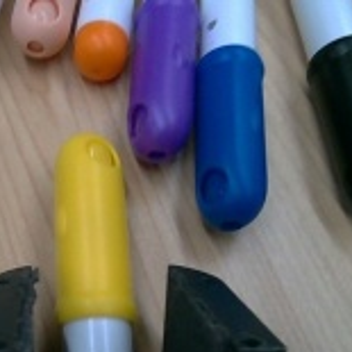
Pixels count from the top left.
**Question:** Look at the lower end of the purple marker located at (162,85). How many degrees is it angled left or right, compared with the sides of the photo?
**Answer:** 4 deg left.

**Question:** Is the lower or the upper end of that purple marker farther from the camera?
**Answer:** Upper.

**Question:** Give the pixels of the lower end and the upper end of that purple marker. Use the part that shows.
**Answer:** (157,162) and (167,0)

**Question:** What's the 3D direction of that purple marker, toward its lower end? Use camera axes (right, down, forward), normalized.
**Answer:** x=-0.03, y=0.89, z=-0.45

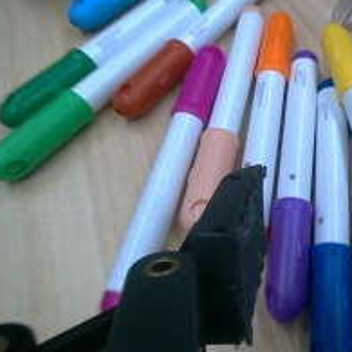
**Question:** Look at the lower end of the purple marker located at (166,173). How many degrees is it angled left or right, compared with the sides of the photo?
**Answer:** 22 deg left.

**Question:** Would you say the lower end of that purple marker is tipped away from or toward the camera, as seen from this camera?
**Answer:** Toward.

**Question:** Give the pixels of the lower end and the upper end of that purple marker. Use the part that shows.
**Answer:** (112,311) and (217,47)

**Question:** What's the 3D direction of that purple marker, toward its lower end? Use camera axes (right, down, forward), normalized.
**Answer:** x=-0.31, y=0.87, z=-0.38

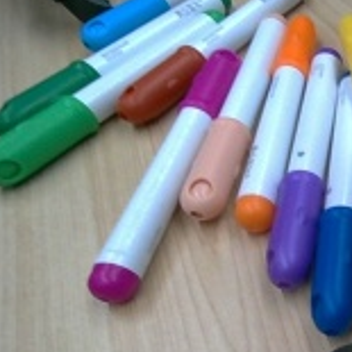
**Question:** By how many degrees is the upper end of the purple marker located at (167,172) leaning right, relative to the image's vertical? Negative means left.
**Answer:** 27

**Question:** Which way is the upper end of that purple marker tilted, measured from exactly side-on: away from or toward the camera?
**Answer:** Away.

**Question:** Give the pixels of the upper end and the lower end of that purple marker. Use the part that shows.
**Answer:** (229,50) and (103,300)

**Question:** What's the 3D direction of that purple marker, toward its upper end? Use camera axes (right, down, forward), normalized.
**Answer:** x=0.35, y=-0.75, z=0.56

